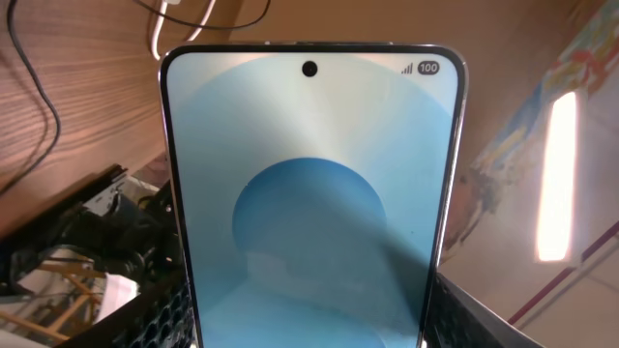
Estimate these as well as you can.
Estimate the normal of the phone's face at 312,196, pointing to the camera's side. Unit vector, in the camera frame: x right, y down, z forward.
x=-0.04, y=0.31, z=-0.95
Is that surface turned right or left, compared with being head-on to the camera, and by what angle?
2° left
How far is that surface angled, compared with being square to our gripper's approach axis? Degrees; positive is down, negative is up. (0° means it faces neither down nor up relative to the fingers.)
-8
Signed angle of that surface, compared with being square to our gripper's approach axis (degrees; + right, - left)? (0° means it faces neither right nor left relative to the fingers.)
-2
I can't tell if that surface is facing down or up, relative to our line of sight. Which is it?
down
